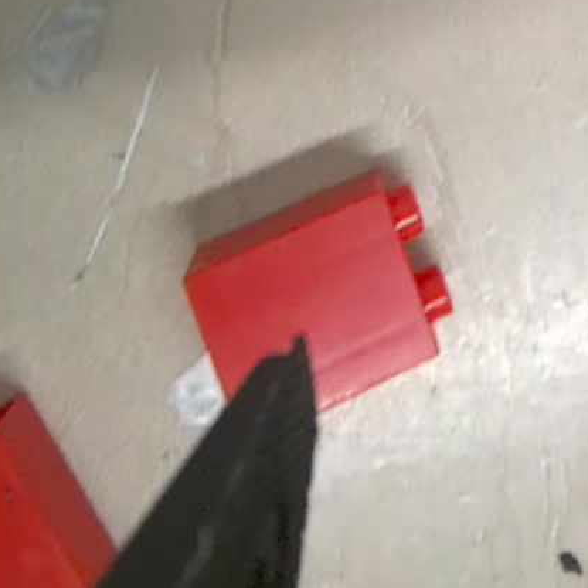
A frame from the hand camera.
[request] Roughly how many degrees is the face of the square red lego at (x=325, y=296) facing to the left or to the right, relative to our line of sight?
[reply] To the left by 1 deg.
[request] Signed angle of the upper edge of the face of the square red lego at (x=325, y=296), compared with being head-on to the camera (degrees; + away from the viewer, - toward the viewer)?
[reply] -22
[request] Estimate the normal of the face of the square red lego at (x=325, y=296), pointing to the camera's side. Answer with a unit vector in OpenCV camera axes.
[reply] [-0.05, 0.37, -0.93]
